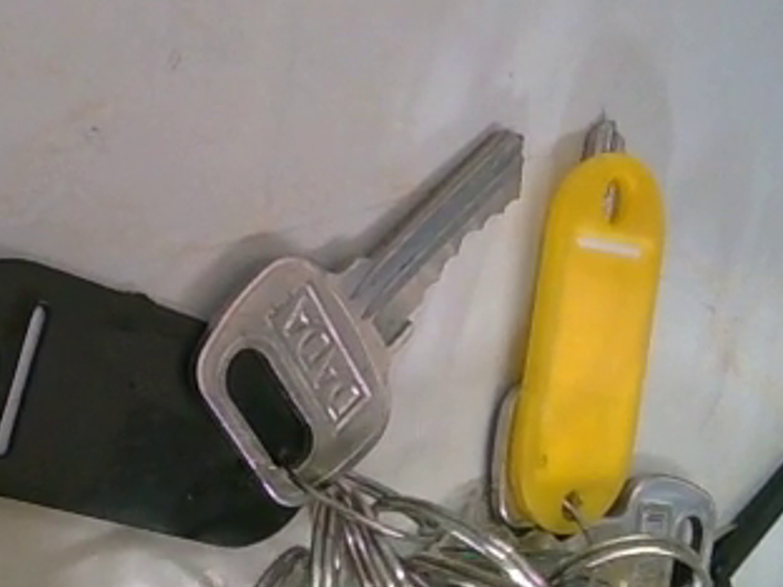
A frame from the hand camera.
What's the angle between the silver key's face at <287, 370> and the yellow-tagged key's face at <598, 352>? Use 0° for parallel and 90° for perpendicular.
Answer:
12 degrees
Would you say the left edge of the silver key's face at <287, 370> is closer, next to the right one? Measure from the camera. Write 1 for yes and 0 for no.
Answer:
1
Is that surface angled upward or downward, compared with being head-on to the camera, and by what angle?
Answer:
up by 3 degrees
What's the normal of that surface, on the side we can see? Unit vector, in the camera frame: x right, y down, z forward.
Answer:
x=0.73, y=-0.10, z=-0.67
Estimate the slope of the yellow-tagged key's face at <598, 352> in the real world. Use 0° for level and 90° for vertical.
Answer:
4 degrees
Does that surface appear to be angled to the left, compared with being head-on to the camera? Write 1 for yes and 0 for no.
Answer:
0
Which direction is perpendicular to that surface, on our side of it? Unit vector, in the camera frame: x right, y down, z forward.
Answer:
x=0.62, y=0.04, z=-0.79
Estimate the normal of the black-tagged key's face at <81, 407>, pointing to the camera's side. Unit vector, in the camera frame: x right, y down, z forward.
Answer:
x=0.63, y=0.08, z=-0.77
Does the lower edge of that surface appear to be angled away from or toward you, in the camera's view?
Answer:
away
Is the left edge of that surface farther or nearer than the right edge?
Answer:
nearer
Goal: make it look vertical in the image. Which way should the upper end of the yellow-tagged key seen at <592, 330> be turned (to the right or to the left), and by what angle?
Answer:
turn it left by 8 degrees
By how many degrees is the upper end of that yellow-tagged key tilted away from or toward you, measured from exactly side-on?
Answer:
away by 1 degree
